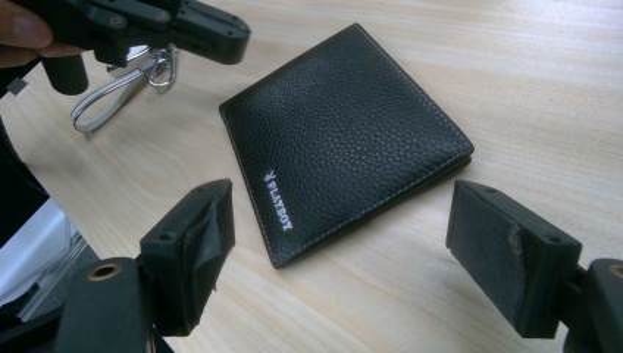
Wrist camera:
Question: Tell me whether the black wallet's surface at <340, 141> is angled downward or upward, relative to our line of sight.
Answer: up

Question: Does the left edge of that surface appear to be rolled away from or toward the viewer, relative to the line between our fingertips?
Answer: away

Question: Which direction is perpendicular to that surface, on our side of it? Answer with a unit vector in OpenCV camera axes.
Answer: x=-0.37, y=-0.46, z=-0.81

